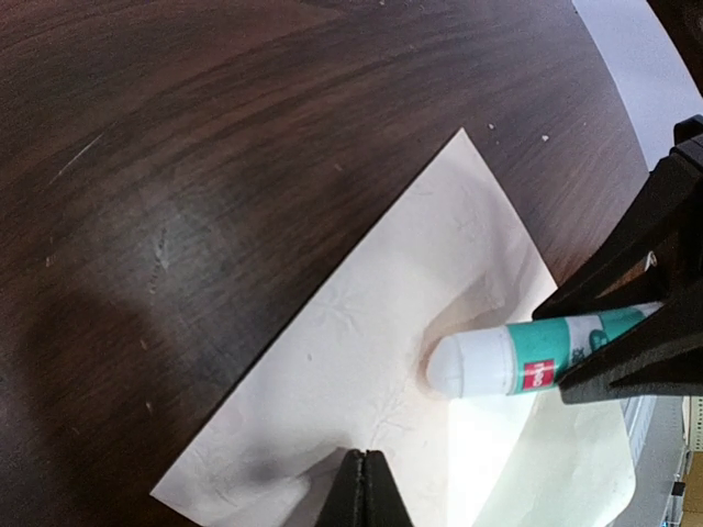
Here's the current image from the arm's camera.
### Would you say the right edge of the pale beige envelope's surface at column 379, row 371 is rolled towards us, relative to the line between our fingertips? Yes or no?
no

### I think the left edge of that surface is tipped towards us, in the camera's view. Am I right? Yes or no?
yes

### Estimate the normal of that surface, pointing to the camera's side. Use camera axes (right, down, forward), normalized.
[0.54, -0.15, -0.83]

